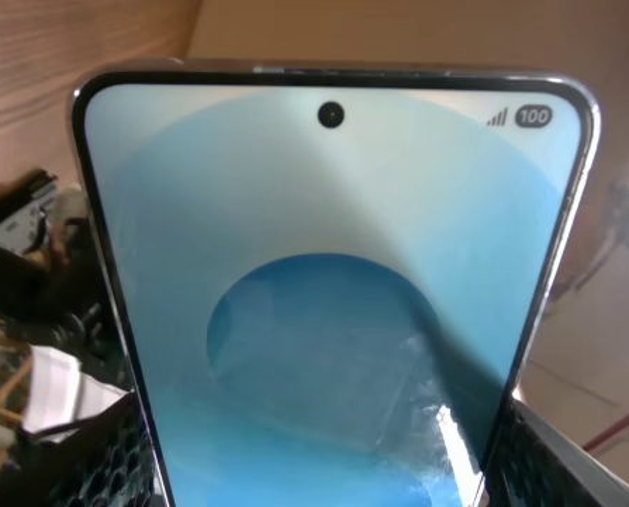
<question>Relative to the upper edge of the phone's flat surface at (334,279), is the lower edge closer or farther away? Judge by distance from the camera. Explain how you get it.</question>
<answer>Normal (right, down, forward): (-0.01, 0.44, -0.90)
Result: farther away</answer>
